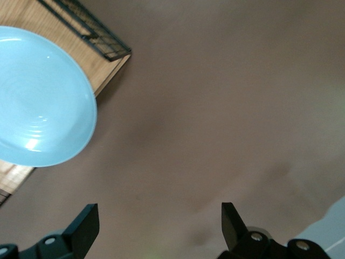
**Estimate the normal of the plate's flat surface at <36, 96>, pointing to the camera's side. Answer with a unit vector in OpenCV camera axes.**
x=0.05, y=0.33, z=-0.94

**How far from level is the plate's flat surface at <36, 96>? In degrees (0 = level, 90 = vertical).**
4°

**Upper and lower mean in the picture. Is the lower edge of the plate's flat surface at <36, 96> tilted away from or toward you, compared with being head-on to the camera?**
away

